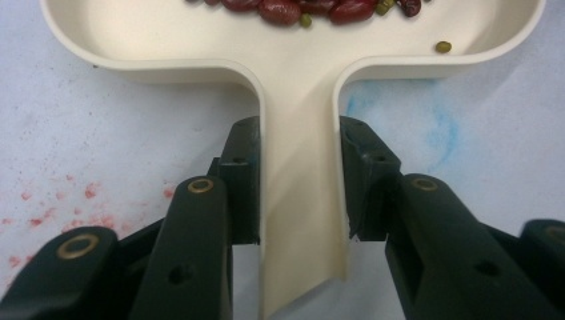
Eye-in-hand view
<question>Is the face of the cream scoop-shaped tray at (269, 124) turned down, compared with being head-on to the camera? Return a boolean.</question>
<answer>false</answer>
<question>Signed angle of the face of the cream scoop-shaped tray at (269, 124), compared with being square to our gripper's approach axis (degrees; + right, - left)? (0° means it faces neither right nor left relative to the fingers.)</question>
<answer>0</answer>
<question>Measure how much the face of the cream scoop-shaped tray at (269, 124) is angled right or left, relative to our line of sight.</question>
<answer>3° left</answer>
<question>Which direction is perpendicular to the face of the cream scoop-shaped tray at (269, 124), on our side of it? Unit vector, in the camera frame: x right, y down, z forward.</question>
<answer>(0.00, -0.21, -0.98)</answer>
